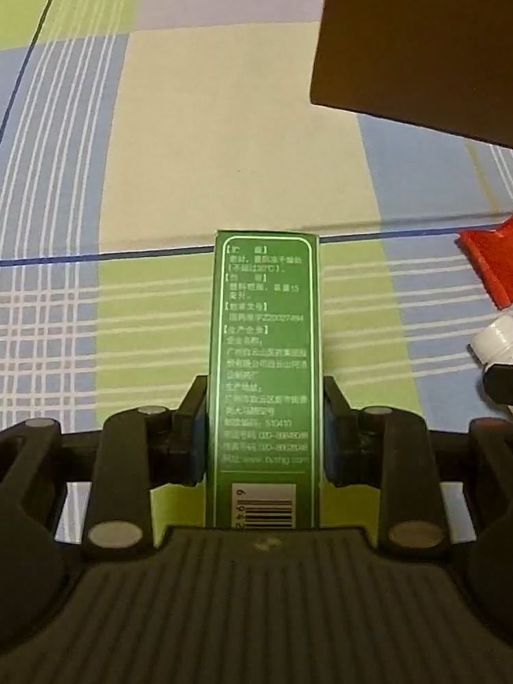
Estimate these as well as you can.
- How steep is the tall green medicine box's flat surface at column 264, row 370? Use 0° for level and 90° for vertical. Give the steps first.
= Normal (right, down, forward): [0.03, -0.22, -0.98]
Up: [0.05, -0.29, -0.95]
Result: 5 deg.
